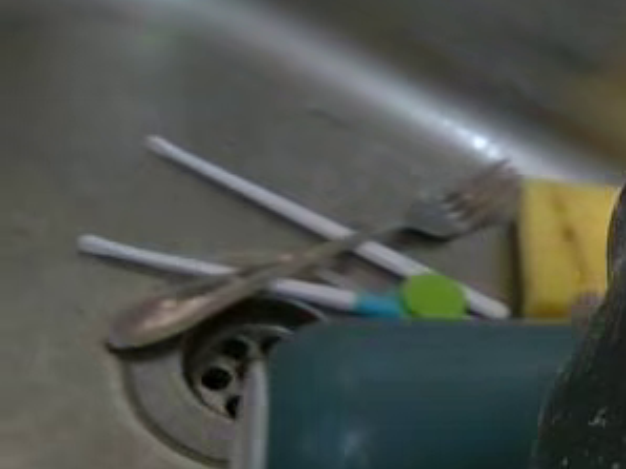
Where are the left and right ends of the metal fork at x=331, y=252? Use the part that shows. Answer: x=103, y=333 and x=521, y=185
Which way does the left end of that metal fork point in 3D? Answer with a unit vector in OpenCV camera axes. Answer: (-0.85, 0.28, -0.45)
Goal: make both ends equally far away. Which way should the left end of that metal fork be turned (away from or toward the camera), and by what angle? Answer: turn it away from the camera by 29 degrees
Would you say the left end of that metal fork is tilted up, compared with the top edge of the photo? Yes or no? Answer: no
